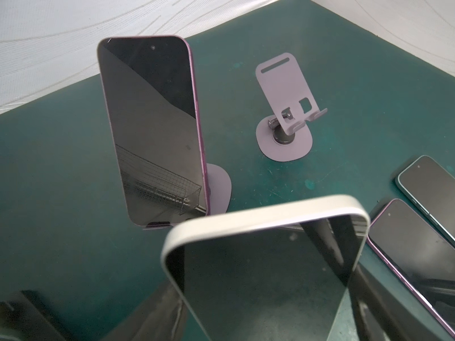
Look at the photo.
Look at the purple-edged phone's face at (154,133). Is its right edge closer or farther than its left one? closer
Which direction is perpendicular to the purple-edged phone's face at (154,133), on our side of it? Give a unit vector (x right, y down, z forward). x=-0.14, y=0.24, z=-0.96
